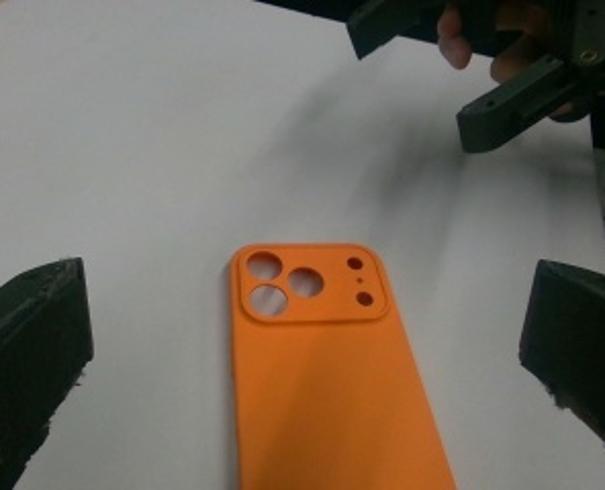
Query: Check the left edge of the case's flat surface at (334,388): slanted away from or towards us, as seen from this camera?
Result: Towards.
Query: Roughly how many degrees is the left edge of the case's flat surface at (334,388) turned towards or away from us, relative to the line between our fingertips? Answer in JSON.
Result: {"direction": "towards", "degrees": 5}
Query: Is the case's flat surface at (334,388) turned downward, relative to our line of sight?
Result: No.
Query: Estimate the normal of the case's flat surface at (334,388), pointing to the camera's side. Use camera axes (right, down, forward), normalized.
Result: [0.15, -0.63, -0.76]
